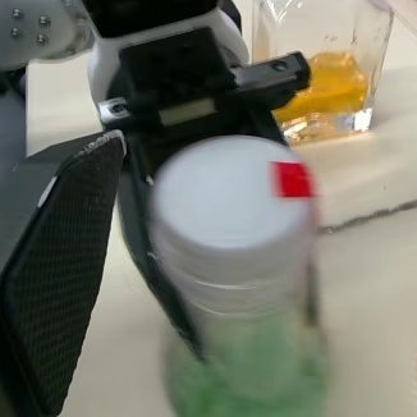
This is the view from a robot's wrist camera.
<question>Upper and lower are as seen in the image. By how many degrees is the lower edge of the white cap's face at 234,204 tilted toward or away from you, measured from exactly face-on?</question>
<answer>37 deg toward</answer>
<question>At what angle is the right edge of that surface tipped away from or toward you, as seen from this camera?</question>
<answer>6 deg toward</answer>
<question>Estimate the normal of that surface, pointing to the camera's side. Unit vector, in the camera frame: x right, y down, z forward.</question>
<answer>[-0.11, -0.60, -0.79]</answer>
